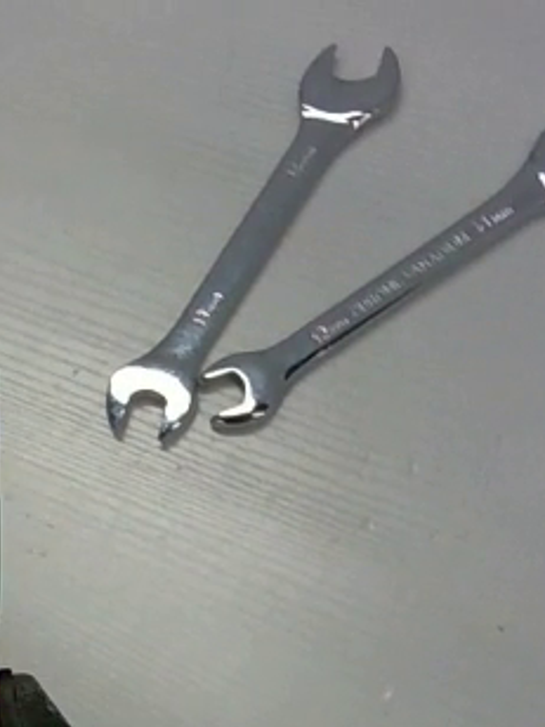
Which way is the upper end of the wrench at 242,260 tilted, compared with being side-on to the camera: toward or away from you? away
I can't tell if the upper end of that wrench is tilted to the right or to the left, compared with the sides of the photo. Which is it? right
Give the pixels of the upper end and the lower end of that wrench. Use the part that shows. 378,44 and 127,442
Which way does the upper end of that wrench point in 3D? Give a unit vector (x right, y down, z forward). [0.47, -0.80, 0.38]
